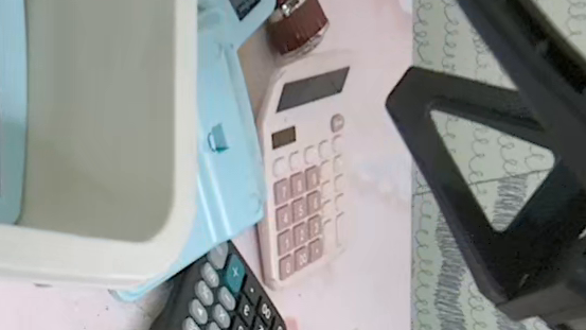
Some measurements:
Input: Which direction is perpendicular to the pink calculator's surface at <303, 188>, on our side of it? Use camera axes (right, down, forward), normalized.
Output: (0.86, -0.01, -0.51)
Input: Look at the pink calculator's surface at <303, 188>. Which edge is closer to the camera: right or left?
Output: Left.
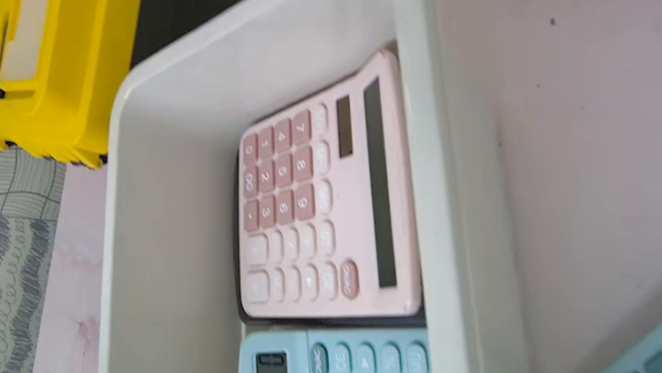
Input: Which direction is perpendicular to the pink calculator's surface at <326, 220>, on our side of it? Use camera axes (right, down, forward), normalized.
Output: (-0.71, -0.14, -0.69)
